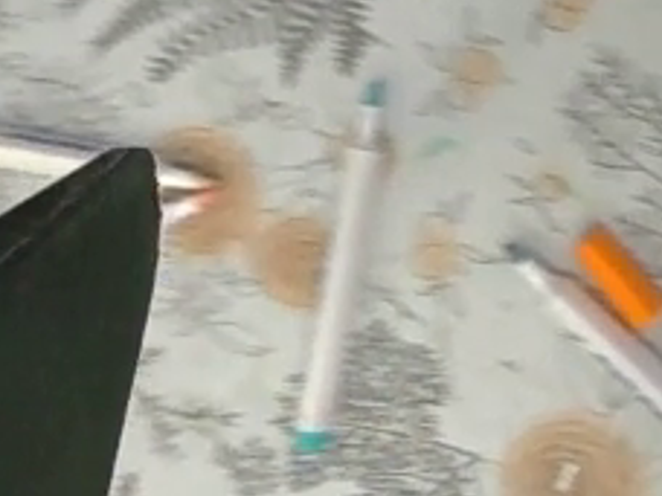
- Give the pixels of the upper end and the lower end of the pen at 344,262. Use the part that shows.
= 379,79 and 308,454
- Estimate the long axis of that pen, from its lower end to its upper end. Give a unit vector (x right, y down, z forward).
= (0.18, -0.98, -0.09)
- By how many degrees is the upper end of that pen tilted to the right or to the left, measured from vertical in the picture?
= 11 deg to the right
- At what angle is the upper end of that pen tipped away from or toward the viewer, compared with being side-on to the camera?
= 6 deg toward the viewer
